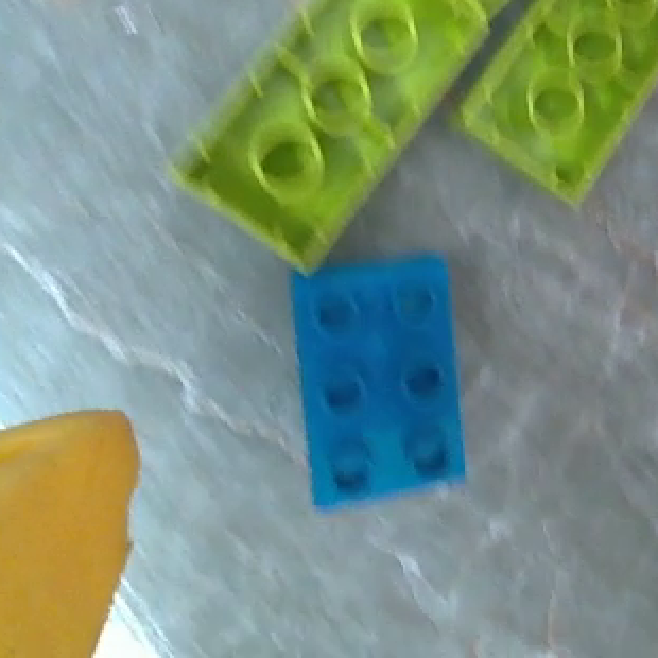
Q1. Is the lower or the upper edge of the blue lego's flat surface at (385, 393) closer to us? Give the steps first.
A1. Normal (right, down, forward): (0.06, 0.15, -0.99)
Result: The upper edge

